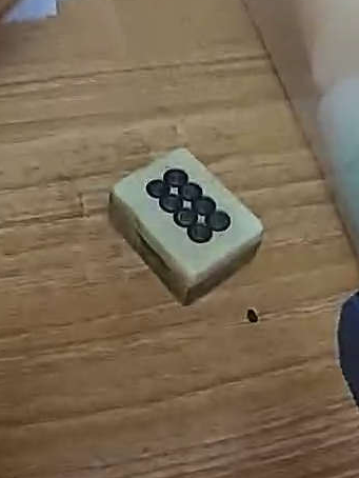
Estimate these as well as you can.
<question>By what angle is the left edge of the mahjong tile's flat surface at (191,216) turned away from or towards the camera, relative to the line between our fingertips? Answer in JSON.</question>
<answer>{"direction": "towards", "degrees": 2}</answer>
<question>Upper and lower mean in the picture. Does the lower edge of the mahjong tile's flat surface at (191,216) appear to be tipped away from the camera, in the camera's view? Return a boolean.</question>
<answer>false</answer>
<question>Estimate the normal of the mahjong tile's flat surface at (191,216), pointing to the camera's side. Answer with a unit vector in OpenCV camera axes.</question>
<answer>x=0.08, y=-0.52, z=-0.85</answer>
